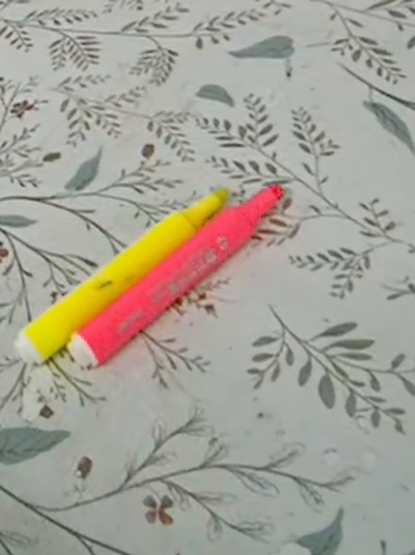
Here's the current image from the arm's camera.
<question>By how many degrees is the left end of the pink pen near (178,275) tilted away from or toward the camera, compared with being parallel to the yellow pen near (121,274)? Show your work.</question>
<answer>Ends: left (79,358); right (281,189)
Axis, right to left (right, down, forward): [-0.70, 0.61, -0.38]
Other ends: left (21,354); right (224,191)
Other axis, right to left: [-0.71, 0.60, -0.36]
Result: 1° toward the camera</answer>
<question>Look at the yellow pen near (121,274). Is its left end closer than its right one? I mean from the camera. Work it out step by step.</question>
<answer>Ends: left (21,354); right (224,191)
Axis, right to left (right, down, forward): [-0.71, 0.60, -0.36]
Result: yes</answer>
